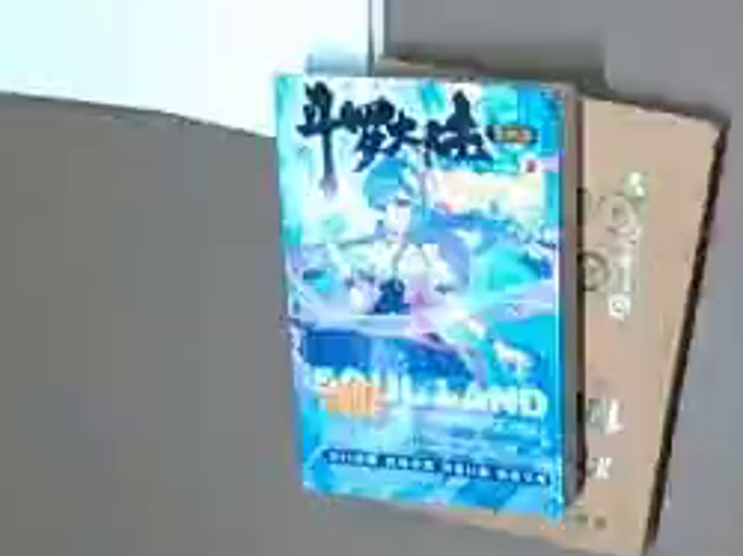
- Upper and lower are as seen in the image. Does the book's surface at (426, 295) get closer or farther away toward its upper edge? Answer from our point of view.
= closer
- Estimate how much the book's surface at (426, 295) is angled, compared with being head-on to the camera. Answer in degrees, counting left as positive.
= 28
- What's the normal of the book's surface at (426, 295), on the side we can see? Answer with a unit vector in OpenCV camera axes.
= [-0.49, 0.20, -0.85]
